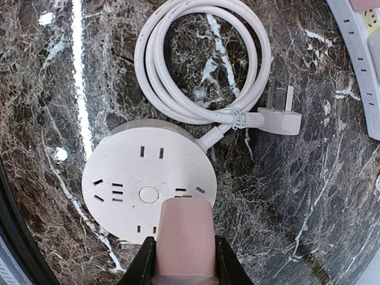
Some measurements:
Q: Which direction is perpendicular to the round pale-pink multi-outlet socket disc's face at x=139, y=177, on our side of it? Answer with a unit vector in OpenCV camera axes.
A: x=0.16, y=0.30, z=-0.94
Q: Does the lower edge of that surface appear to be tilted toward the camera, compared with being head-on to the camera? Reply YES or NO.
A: NO
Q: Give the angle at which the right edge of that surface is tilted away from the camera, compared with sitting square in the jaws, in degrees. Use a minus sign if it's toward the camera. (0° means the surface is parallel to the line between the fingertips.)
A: 8
